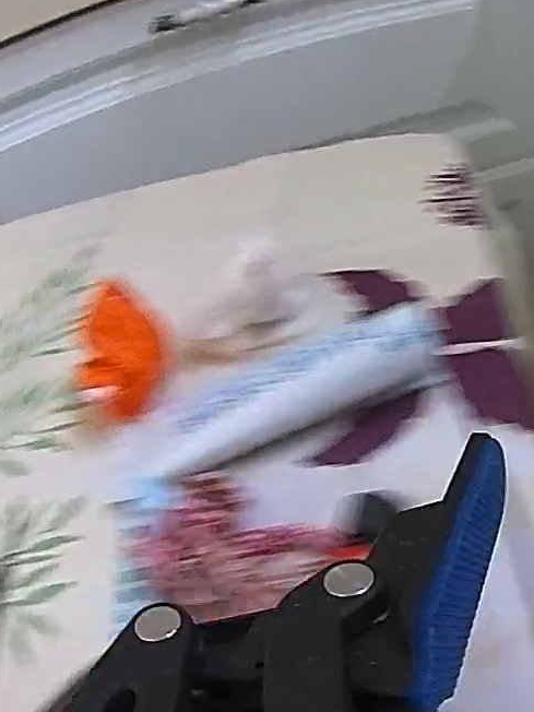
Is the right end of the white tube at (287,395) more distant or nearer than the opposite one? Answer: Nearer
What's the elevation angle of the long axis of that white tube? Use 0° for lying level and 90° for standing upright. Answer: 9 degrees
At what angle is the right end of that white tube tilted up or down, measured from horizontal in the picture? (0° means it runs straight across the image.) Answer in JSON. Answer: {"direction": "up", "degrees": 25}
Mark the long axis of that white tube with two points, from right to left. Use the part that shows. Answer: (439,327) and (139,464)
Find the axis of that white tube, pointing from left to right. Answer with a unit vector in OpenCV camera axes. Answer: (0.89, -0.40, -0.23)
